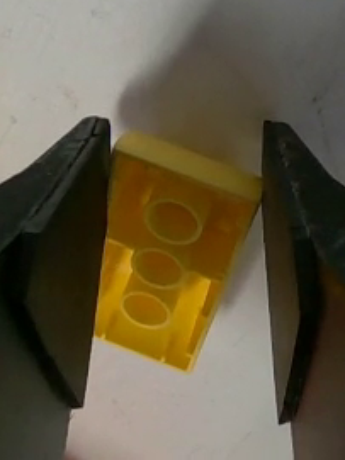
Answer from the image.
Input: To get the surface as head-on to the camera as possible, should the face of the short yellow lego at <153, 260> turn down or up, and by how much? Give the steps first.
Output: Normal (right, down, forward): x=-0.22, y=0.55, z=-0.80
Result: Turn it up by 37 degrees
